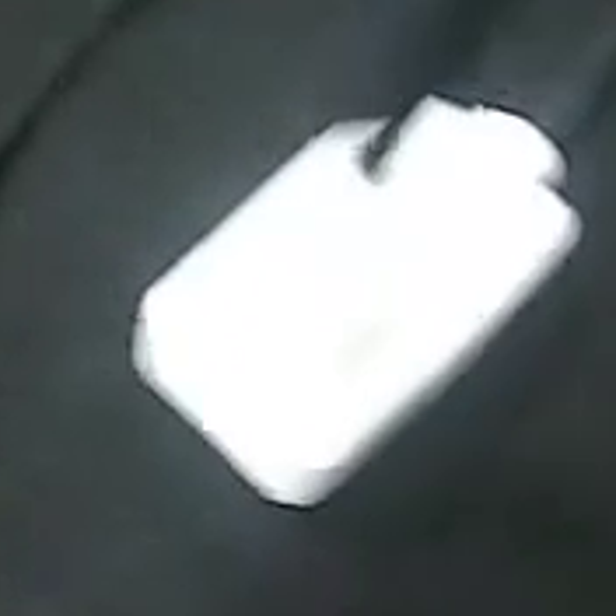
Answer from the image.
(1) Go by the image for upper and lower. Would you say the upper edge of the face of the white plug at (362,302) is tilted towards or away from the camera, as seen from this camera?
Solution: away
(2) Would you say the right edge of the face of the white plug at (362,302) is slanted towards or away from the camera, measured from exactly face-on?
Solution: away
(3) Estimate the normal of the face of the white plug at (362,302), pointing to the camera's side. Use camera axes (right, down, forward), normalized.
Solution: (0.20, -0.33, -0.92)
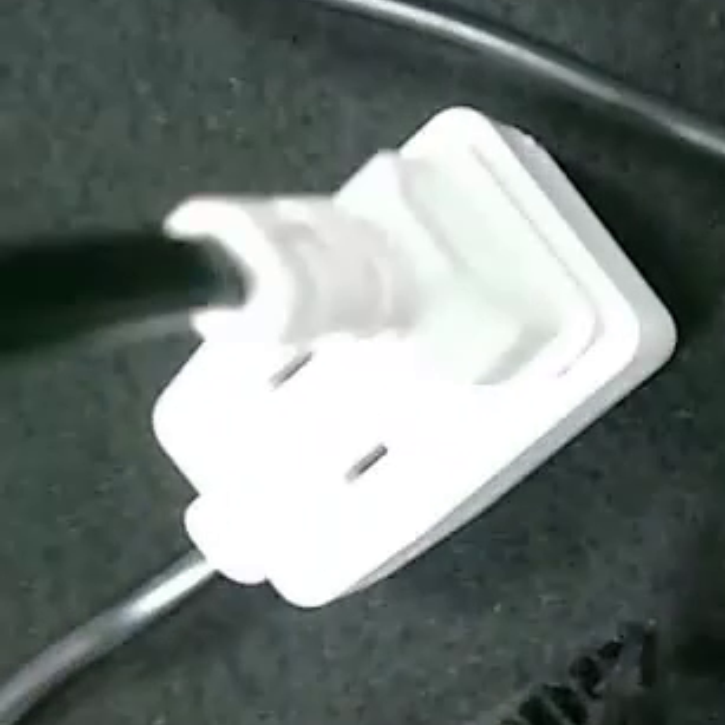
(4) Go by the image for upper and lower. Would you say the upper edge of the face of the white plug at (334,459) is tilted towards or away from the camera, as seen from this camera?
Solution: towards
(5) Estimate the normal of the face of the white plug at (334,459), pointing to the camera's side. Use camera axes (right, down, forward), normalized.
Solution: (-0.48, 0.10, -0.87)
